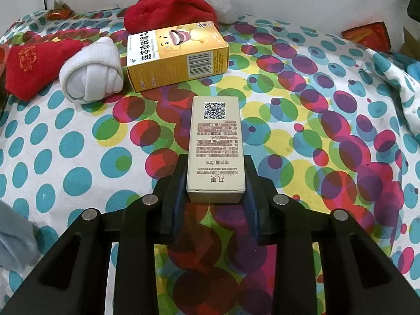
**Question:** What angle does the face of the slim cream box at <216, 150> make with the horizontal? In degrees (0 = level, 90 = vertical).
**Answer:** 3°

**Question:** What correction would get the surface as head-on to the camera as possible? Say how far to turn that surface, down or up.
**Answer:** Turn it down by 24°

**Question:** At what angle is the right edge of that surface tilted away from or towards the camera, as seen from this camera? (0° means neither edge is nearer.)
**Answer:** Away by 2°

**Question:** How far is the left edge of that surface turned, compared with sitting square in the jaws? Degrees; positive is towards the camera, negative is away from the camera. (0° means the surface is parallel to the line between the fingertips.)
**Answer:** 1

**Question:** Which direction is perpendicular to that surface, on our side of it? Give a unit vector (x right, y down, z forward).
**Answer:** (0.00, -0.38, -0.92)

